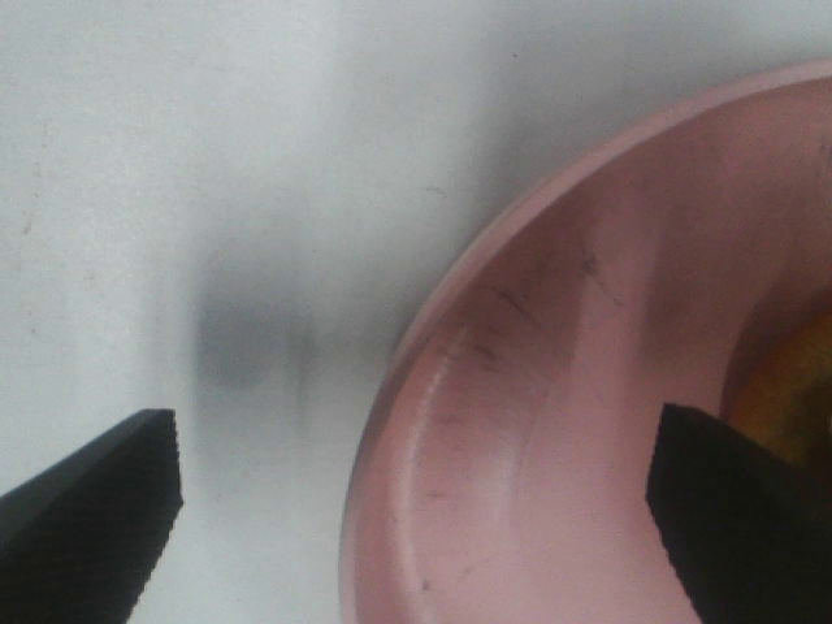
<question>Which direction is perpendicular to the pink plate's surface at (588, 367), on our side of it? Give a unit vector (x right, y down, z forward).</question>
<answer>[0.11, 0.32, -0.94]</answer>
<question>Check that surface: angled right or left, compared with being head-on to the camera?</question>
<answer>Right</answer>
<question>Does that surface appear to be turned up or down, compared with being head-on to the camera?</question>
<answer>Down</answer>
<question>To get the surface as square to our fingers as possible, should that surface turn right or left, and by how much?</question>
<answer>Turn it left by 5°</answer>
